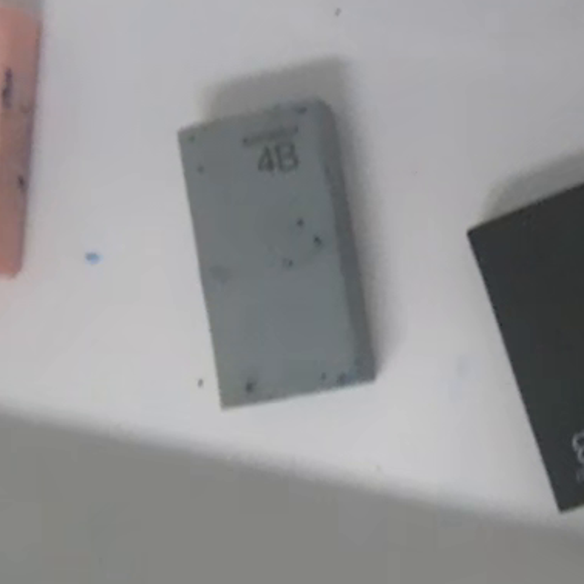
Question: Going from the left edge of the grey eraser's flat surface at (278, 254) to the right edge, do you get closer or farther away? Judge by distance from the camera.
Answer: Closer.

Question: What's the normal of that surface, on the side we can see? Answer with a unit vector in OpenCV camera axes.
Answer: x=-0.34, y=0.01, z=-0.94

